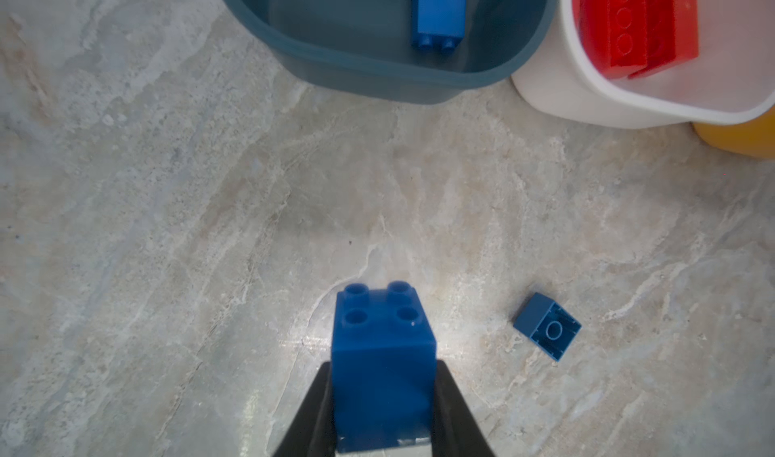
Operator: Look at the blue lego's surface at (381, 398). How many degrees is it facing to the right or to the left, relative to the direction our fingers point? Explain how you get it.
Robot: Normal (right, down, forward): [0.01, 0.16, -0.99]
Fingers: [-0.03, -0.47, 0.88]
Result: to the left by 1 degree
